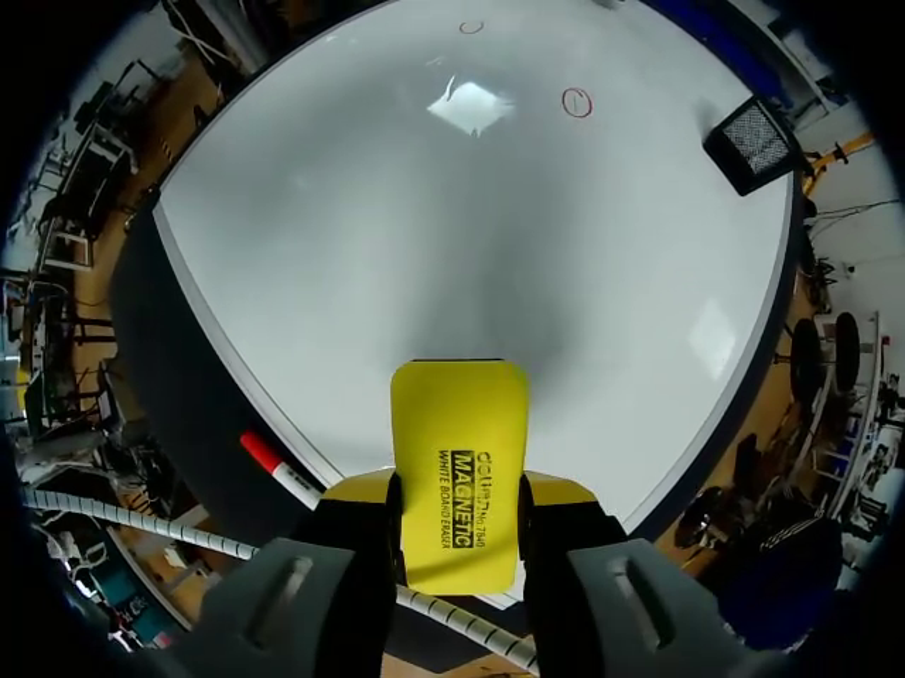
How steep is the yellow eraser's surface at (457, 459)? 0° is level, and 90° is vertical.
5 degrees
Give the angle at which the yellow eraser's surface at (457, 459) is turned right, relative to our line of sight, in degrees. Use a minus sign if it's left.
-2
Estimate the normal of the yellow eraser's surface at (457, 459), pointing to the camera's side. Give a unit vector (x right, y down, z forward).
(-0.04, -0.10, -0.99)
